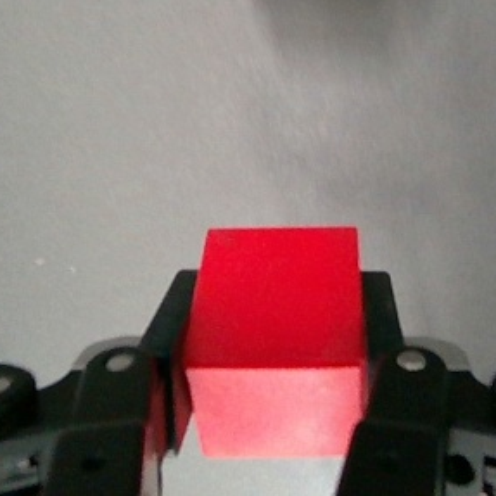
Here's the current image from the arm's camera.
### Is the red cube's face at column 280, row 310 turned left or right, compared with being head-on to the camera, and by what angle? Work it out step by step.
Normal (right, down, forward): x=-0.10, y=-0.69, z=-0.72
Result: Left by 5 deg

